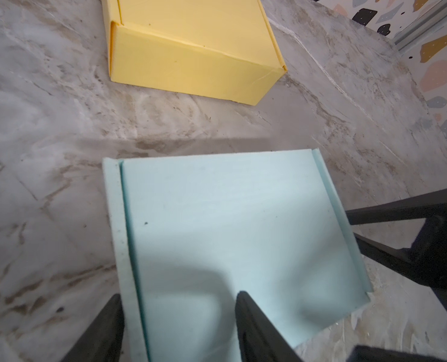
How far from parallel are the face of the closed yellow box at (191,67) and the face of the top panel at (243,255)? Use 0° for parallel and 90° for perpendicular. 86°
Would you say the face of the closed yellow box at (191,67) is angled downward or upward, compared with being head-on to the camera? down
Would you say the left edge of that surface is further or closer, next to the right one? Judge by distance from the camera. closer
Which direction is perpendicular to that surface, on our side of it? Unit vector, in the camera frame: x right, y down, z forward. (0.27, 0.91, -0.31)
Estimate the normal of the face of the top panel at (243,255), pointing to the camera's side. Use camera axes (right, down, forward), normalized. (0.52, -0.35, -0.78)
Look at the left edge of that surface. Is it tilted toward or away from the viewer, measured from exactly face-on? toward
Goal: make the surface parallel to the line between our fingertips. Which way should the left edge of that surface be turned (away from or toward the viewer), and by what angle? turn it away from the viewer by 20°
